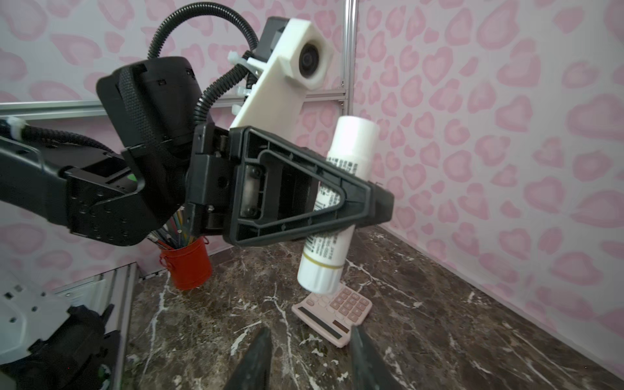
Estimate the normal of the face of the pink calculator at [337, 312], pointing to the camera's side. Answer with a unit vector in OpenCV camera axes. [0.06, -0.94, -0.34]
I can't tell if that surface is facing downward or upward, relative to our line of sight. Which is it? Up.
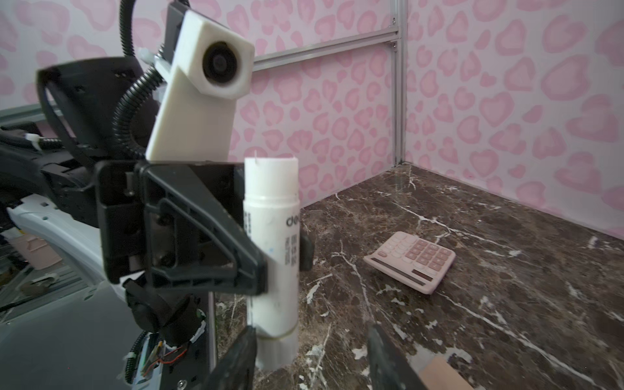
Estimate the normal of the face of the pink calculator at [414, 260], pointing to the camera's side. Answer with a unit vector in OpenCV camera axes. [-0.08, -0.91, -0.41]
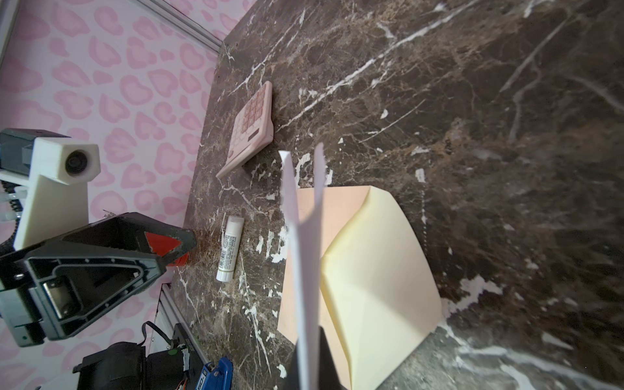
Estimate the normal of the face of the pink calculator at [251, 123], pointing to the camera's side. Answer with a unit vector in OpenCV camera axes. [-0.70, -0.30, -0.64]
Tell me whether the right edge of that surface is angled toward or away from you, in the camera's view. Toward.
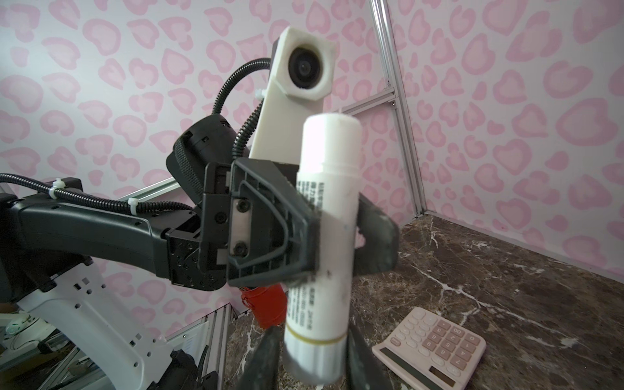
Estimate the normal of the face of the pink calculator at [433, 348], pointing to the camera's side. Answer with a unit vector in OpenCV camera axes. [-0.24, -0.94, -0.23]
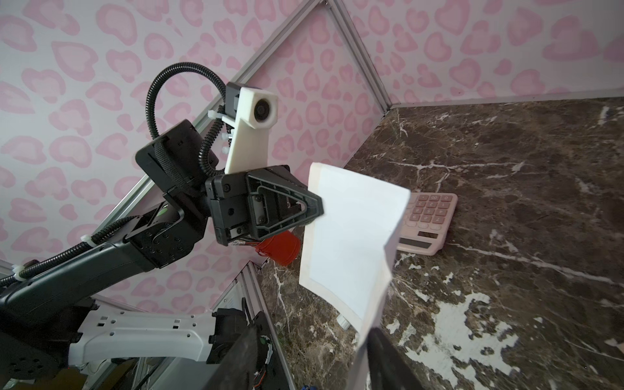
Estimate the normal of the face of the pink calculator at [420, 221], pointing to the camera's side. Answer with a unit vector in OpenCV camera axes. [-0.55, -0.69, -0.47]
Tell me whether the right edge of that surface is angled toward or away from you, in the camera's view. Toward.
